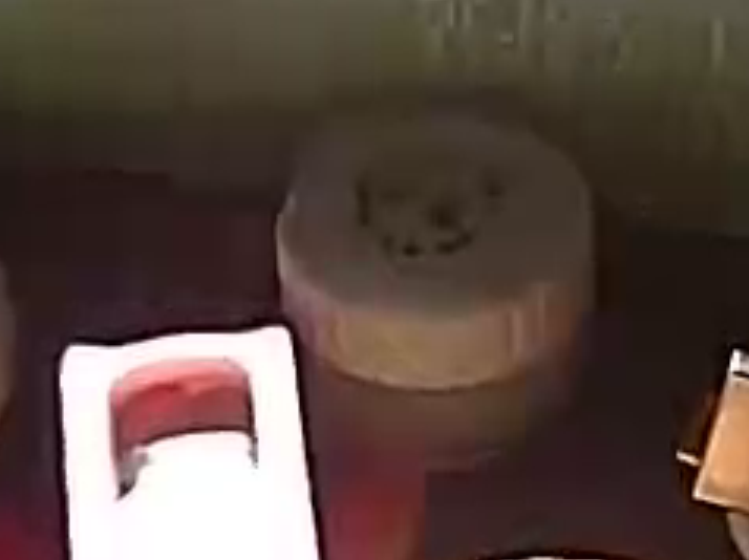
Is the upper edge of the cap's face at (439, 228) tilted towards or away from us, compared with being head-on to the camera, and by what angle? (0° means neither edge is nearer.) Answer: away from us by 47°
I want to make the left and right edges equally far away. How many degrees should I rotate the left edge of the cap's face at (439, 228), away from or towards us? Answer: turn it towards us by 5°
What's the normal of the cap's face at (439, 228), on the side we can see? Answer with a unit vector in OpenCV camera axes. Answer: (-0.08, -0.71, -0.70)
